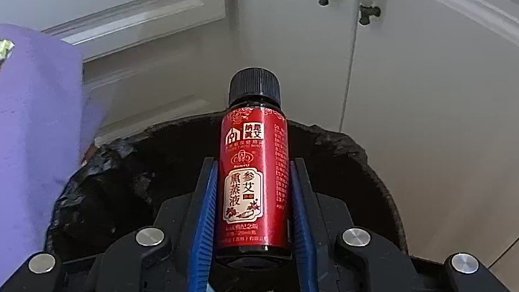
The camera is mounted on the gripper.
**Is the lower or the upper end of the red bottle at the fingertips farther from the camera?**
the upper end

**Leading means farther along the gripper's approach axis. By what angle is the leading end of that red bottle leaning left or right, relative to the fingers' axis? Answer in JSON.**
{"direction": "none", "degrees": 0}

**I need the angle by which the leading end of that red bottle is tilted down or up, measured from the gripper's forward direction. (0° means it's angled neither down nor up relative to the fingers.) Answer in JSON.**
{"direction": "up", "degrees": 35}

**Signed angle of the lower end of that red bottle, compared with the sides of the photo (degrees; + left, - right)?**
0

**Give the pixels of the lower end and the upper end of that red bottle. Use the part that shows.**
<253, 268> and <254, 68>

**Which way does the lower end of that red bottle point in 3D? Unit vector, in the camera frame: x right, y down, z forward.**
x=0.00, y=0.87, z=-0.49

